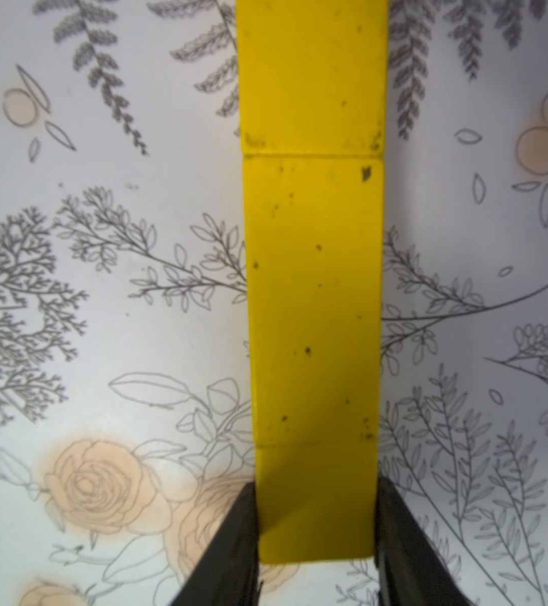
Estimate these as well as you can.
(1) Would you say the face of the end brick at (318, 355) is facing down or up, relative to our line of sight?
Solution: down
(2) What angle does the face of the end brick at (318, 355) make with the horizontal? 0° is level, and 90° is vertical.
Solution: 1°
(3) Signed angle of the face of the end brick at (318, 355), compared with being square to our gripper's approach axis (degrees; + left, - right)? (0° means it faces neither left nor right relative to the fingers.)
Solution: -5
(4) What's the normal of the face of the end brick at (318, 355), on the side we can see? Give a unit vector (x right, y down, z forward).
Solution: [-0.04, 0.17, -0.98]
